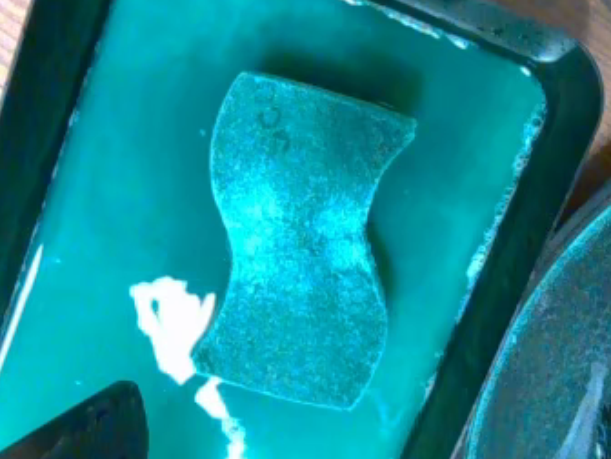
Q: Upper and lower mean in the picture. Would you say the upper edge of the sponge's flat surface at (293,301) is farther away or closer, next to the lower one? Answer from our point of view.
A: closer
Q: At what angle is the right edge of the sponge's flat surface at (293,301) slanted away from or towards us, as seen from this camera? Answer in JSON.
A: {"direction": "towards", "degrees": 4}
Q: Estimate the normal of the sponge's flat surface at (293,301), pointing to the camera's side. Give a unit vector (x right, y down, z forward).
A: [-0.05, 0.14, -0.99]
